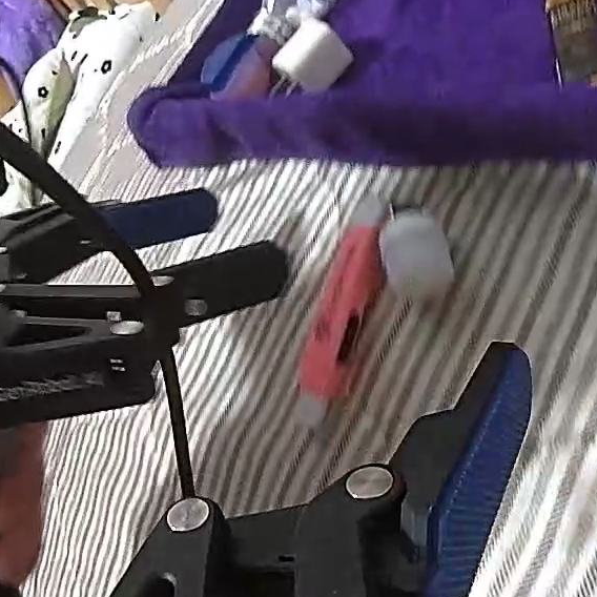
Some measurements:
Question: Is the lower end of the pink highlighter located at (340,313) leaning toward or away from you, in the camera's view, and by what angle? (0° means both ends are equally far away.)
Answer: toward by 13°

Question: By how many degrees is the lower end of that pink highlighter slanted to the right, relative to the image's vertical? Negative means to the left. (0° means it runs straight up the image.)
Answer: -17

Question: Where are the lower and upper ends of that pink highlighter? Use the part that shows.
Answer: (308,428) and (379,200)

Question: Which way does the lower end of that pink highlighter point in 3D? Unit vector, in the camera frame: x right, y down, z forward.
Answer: x=-0.35, y=0.91, z=-0.21

